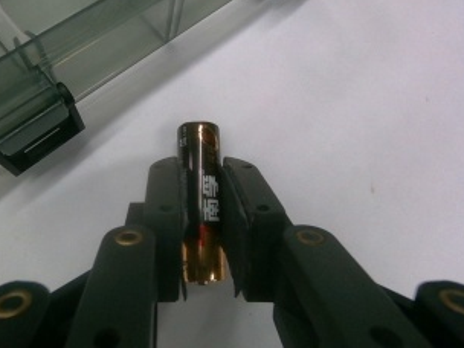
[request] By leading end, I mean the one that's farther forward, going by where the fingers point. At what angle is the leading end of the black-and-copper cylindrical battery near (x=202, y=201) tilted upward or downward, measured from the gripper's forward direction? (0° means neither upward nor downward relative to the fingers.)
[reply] 61° up.
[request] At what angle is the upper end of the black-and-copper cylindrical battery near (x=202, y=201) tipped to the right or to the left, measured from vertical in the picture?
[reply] 2° left.
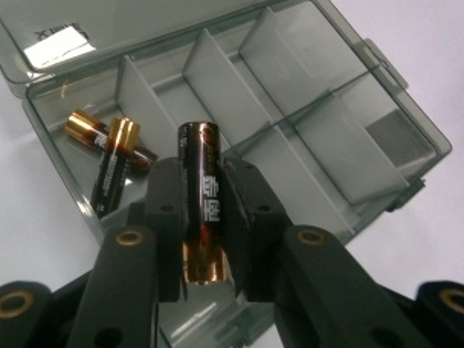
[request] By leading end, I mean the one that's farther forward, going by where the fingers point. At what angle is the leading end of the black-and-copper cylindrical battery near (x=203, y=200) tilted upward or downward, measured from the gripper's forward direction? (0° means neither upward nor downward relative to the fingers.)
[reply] 51° up.
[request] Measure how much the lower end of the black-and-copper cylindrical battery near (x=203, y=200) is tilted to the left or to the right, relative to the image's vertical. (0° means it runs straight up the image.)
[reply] 2° right.
